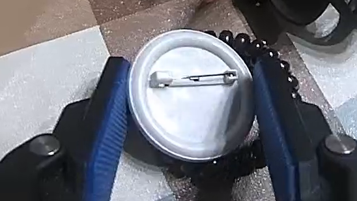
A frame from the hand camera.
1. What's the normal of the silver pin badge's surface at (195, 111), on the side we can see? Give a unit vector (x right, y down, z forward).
(0.11, -0.05, -0.99)
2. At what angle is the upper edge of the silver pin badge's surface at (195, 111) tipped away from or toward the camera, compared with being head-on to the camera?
away from the camera by 1 degree
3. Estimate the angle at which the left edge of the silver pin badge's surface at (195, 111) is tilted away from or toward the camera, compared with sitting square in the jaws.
toward the camera by 8 degrees
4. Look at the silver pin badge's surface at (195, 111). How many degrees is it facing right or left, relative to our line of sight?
right by 9 degrees
